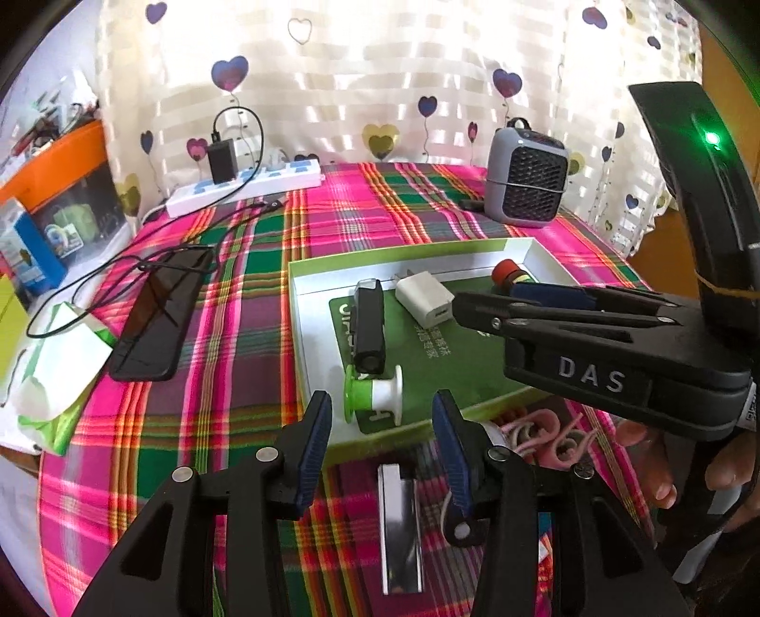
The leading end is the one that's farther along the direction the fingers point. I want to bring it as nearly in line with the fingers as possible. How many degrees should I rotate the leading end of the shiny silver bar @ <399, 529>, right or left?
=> turn it right by 3°
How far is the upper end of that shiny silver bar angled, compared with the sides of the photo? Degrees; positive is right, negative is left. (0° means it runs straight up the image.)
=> -4
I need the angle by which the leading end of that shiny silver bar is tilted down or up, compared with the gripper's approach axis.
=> up by 34°
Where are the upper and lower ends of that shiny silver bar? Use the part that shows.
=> <395, 462> and <404, 595>
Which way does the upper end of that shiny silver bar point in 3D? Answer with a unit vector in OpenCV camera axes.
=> (-0.05, -0.73, 0.68)
